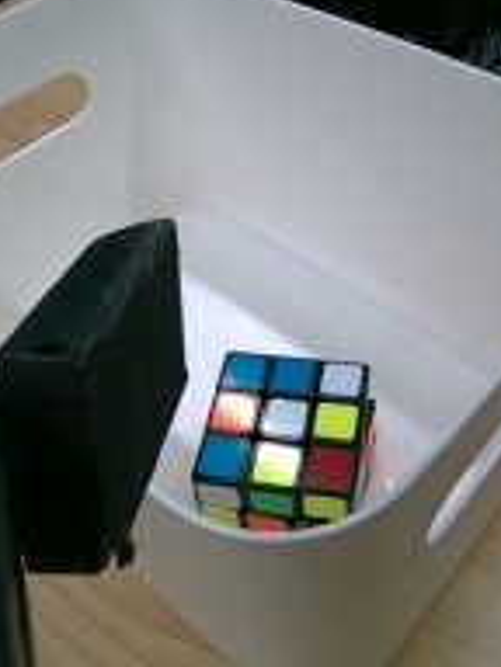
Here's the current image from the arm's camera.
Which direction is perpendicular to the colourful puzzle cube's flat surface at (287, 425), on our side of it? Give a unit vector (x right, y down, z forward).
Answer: x=-0.07, y=-0.61, z=-0.79
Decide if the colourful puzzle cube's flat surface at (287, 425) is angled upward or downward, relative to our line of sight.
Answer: upward
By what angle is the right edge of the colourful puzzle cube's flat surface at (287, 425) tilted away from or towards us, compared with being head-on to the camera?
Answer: 2° towards us
